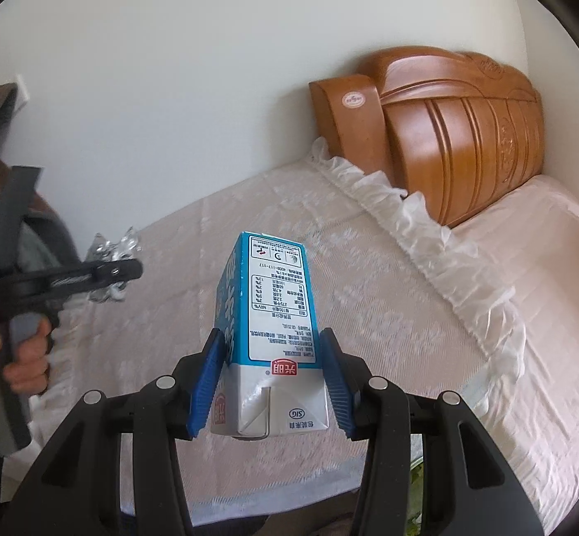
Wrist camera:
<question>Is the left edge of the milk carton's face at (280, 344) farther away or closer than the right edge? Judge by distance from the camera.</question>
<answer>Closer.</answer>
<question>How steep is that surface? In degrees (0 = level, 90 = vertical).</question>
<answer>38 degrees.</answer>
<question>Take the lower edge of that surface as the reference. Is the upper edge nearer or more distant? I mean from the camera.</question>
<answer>More distant.</answer>
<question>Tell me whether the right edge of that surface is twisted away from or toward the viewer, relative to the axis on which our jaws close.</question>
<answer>Away.</answer>
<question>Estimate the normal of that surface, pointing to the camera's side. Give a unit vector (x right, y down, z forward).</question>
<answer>x=0.43, y=-0.53, z=-0.73</answer>
